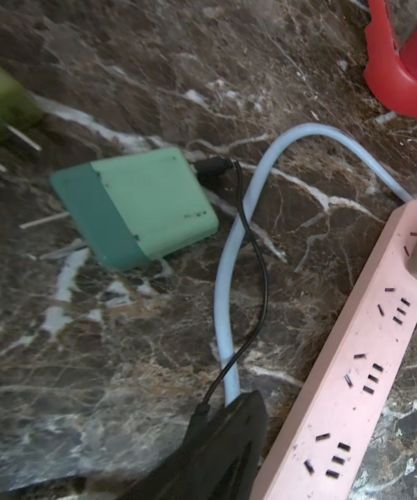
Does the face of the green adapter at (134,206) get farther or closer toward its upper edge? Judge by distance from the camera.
farther
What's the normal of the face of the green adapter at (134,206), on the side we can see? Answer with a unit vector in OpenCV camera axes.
[-0.04, -0.15, -0.99]
